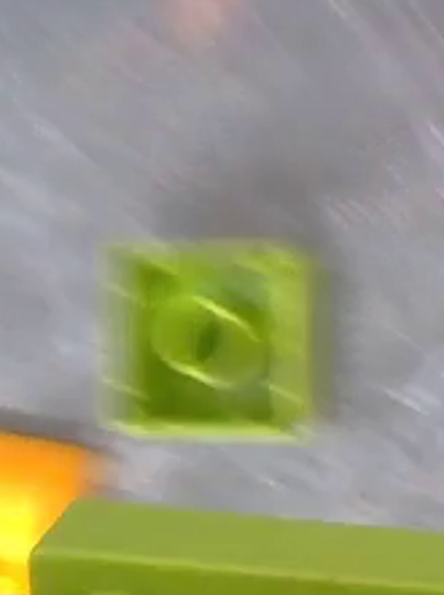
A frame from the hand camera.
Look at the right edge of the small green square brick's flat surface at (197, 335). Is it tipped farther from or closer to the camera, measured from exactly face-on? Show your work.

Normal (right, down, forward): (-0.27, 0.03, -0.96)
Result: closer to the camera

